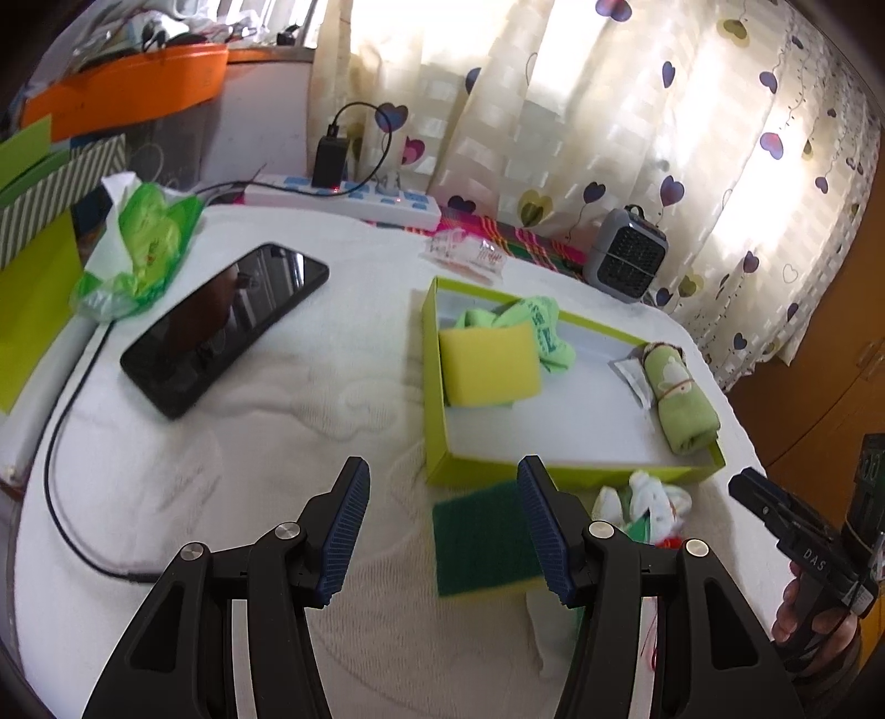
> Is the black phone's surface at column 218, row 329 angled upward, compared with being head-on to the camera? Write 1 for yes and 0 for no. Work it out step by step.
Normal (right, down, forward): (0.27, -0.63, -0.73)
Result: 1
